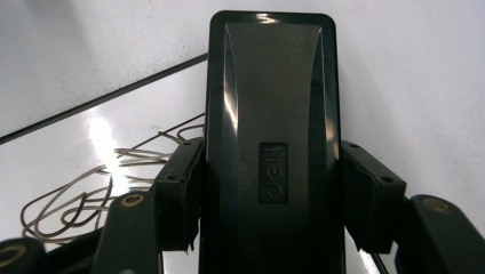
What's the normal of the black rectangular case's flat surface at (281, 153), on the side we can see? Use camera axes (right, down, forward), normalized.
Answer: (0.02, -0.14, -0.99)
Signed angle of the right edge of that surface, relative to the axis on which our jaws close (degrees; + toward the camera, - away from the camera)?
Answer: -1
